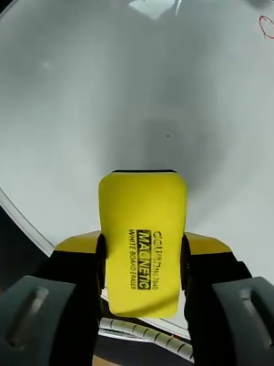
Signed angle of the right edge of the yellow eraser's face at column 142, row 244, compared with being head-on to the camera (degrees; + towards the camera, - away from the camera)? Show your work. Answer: Normal (right, down, forward): [-0.08, 0.13, -0.99]
Result: 3
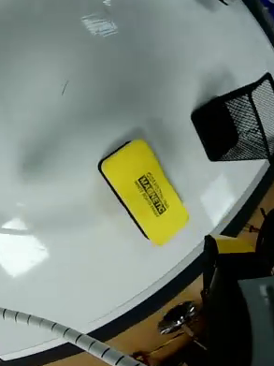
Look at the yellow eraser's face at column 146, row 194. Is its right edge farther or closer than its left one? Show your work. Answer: Normal (right, down, forward): [0.35, 0.10, -0.93]
Result: Farther
